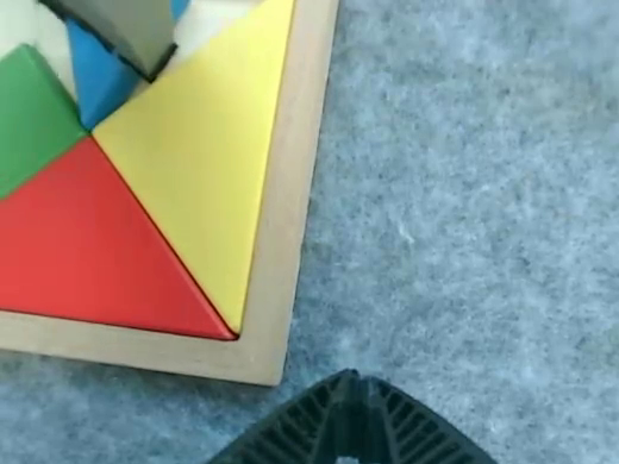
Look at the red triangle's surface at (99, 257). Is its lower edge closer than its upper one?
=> yes
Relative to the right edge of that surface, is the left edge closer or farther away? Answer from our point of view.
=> farther away
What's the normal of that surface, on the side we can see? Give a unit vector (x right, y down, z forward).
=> [-0.24, -0.23, -0.94]
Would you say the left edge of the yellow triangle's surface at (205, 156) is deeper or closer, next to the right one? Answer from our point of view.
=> deeper
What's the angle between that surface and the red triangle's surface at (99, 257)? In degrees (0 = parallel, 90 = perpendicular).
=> 1°
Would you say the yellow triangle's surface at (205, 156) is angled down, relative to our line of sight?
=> no
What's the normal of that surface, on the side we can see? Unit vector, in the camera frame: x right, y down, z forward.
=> [-0.21, -0.23, -0.95]
